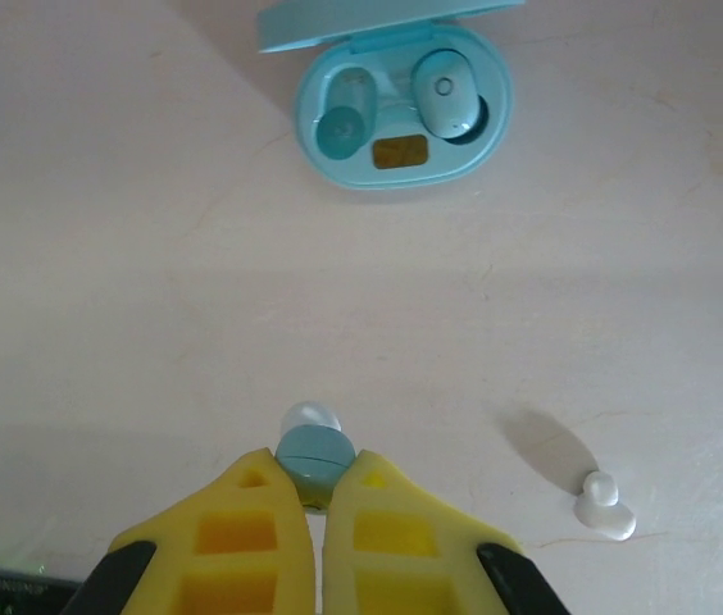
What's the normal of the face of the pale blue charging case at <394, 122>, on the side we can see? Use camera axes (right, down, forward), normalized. x=-0.15, y=0.42, z=-0.89
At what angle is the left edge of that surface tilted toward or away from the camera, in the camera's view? Away by 5°.
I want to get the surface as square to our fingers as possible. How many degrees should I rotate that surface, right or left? Turn it right by 13°.
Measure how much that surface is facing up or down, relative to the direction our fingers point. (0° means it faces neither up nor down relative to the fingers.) Up by 1°.
